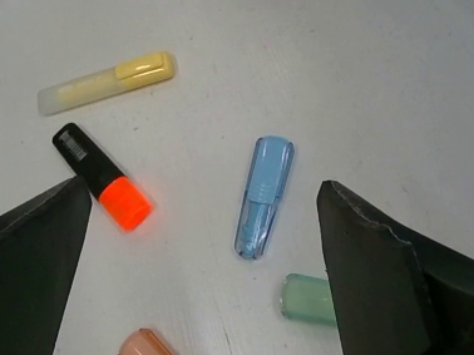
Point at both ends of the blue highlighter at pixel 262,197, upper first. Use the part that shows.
278,136 and 245,259

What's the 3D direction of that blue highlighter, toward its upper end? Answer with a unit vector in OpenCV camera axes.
(0.27, -0.94, 0.21)

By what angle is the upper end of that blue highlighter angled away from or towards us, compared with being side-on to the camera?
away from us by 11 degrees

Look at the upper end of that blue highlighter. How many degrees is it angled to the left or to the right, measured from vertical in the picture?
to the right by 15 degrees

